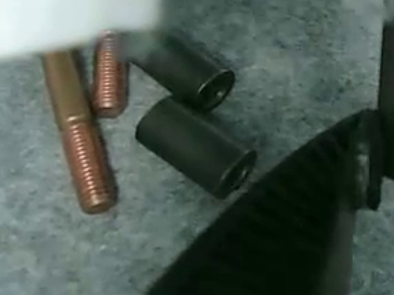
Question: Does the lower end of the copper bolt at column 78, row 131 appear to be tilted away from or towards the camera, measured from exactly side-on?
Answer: towards

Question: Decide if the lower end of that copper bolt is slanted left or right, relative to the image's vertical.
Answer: right

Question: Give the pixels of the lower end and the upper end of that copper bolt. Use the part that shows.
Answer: column 103, row 211 and column 53, row 52

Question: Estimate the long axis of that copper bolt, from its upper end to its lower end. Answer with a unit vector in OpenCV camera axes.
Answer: x=0.35, y=0.83, z=-0.43

